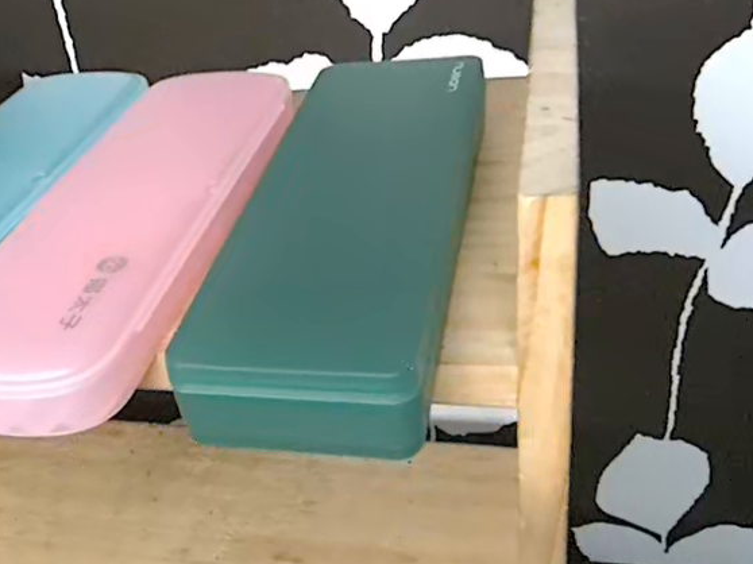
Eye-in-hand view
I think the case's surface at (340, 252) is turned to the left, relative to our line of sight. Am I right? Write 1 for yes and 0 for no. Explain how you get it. Normal (right, down, forward): [-0.09, -0.83, -0.55]
Result: 1
